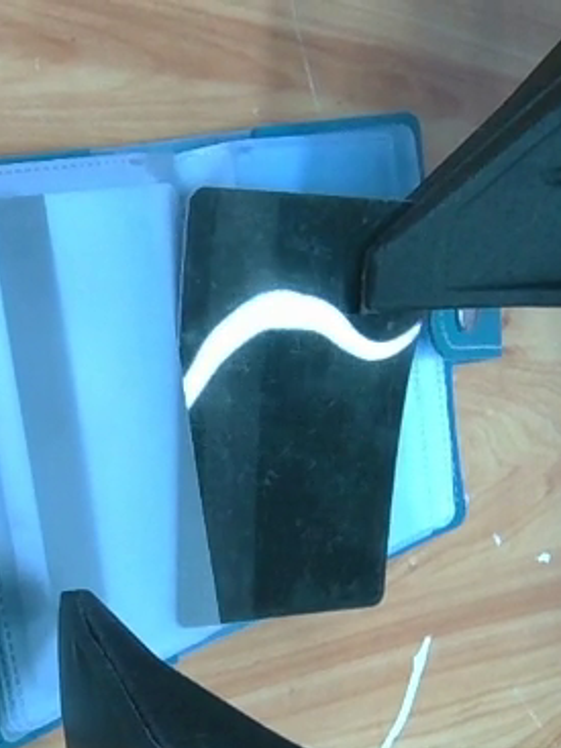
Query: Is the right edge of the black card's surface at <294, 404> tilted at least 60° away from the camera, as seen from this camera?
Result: no
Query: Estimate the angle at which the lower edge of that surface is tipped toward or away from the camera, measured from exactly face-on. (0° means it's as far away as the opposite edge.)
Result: away from the camera by 3°
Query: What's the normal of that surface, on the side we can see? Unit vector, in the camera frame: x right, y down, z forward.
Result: [0.61, 0.01, -0.79]
